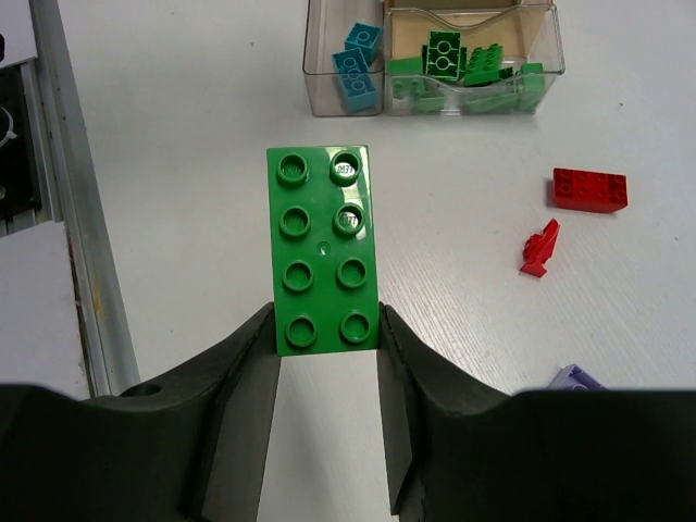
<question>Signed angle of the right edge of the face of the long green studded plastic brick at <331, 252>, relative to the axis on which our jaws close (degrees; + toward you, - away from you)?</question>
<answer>-4</answer>
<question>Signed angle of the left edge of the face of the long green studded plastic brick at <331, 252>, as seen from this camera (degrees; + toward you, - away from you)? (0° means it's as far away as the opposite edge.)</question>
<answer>2</answer>
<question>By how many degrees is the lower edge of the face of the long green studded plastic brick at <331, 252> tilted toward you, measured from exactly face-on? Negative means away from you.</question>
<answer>7</answer>
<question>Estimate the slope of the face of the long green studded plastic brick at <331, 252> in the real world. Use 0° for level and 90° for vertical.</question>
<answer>18 deg.</answer>
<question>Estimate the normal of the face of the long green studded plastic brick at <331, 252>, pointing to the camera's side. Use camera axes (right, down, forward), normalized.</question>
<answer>x=0.07, y=-0.10, z=-0.99</answer>
